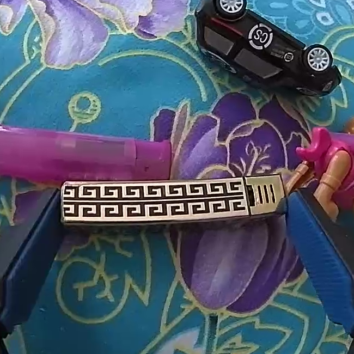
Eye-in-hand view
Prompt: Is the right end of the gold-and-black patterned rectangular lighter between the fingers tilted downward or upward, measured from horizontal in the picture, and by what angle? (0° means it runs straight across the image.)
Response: 2 degrees up

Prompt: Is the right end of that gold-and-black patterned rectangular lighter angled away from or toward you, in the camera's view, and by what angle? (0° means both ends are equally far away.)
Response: 8 degrees away

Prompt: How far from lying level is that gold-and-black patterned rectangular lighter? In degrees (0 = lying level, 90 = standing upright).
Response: 2 degrees

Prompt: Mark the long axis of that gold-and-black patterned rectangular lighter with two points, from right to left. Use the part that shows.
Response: x=285, y=195 and x=61, y=202

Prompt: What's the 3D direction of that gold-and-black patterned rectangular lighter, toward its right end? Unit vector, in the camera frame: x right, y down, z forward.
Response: x=0.99, y=-0.02, z=0.13

